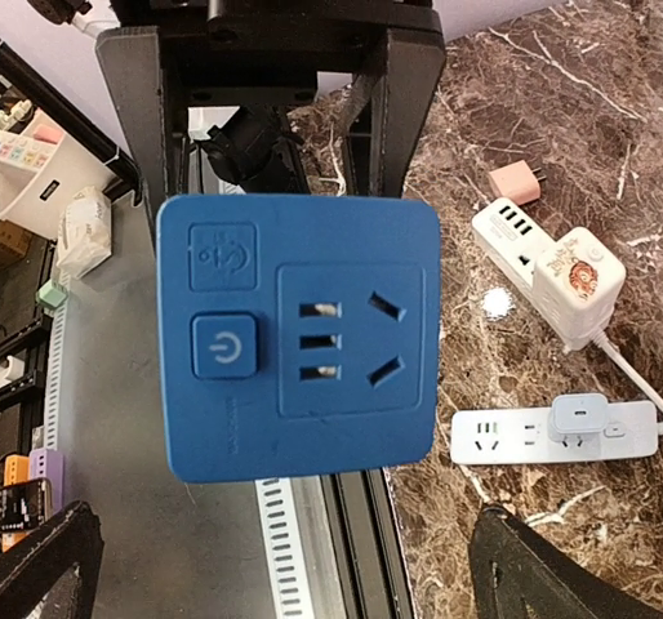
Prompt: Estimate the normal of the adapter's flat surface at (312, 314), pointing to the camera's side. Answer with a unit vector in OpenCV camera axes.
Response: [0.27, 0.06, -0.96]

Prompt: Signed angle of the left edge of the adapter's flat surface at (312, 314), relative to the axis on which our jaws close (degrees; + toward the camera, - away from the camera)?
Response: 10

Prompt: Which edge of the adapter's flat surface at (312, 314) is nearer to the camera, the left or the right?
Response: Left.

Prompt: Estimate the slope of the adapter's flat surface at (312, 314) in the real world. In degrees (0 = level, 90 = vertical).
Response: 46°.

